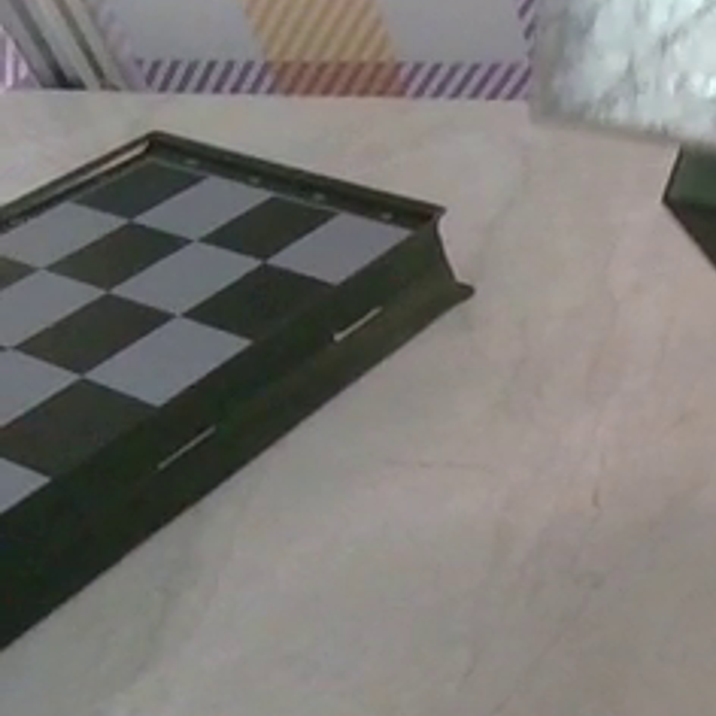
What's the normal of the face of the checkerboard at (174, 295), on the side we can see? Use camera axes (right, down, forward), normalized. x=-0.31, y=-0.79, z=-0.53
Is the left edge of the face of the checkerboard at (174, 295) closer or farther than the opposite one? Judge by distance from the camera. Farther
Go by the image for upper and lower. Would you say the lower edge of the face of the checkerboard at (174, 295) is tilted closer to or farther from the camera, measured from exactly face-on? Closer
